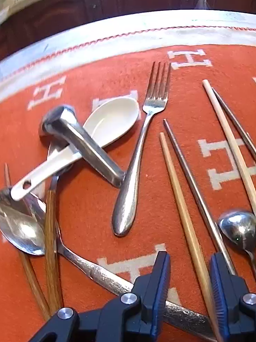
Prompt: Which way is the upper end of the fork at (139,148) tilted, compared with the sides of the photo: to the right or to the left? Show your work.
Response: Ends: upper (167,62); lower (119,236)
Result: Right

